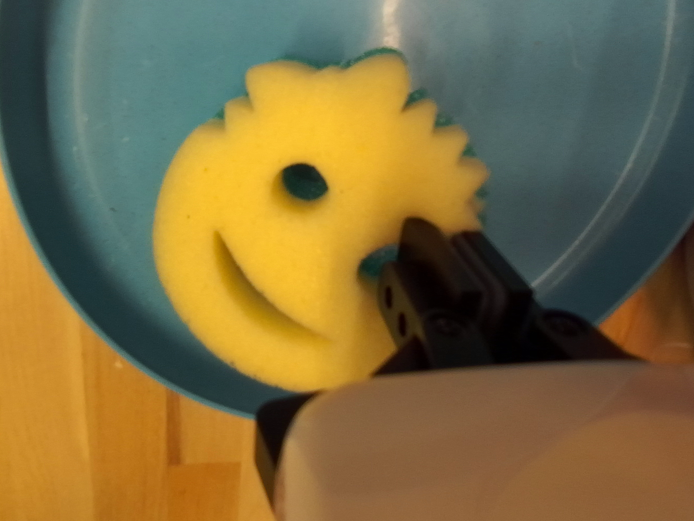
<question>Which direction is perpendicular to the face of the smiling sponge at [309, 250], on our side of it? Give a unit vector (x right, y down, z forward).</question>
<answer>[0.11, 0.31, -0.94]</answer>
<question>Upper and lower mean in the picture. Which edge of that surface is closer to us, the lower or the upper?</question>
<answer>the upper edge</answer>
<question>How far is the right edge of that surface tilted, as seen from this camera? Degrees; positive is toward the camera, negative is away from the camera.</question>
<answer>-3</answer>
